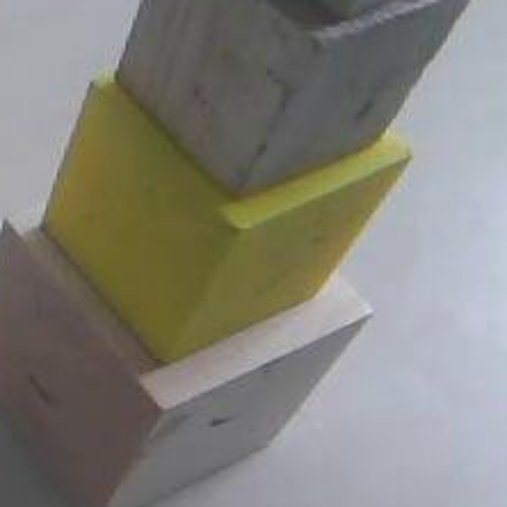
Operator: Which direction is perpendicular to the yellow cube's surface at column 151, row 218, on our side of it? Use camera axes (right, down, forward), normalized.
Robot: (-0.68, 0.32, -0.66)
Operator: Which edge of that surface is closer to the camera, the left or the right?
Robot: right
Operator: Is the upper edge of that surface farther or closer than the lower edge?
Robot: closer
